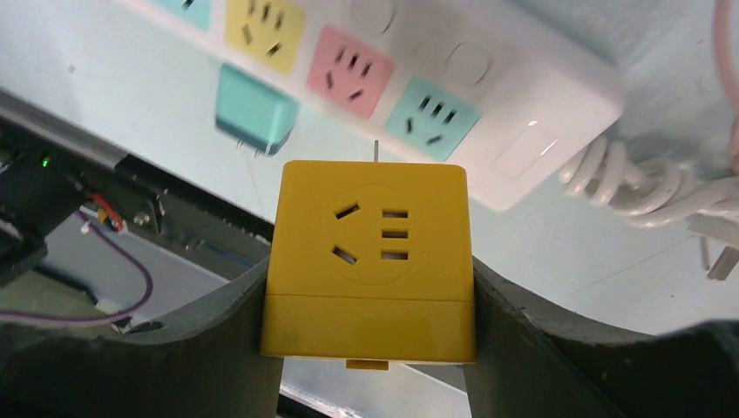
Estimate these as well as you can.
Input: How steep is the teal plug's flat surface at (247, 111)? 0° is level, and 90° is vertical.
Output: 3 degrees.
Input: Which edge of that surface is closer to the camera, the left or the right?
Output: Right.
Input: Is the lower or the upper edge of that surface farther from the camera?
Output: Lower.
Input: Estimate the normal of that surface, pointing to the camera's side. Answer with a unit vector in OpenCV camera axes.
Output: [-0.29, 0.67, -0.69]
